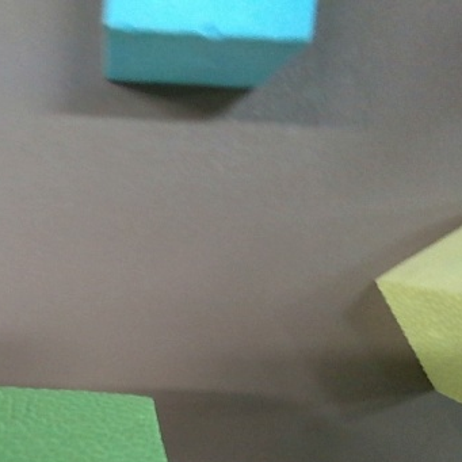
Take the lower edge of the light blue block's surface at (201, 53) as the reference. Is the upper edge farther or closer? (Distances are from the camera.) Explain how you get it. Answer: Normal (right, down, forward): (-0.09, 1.00, 0.00)
Result: closer
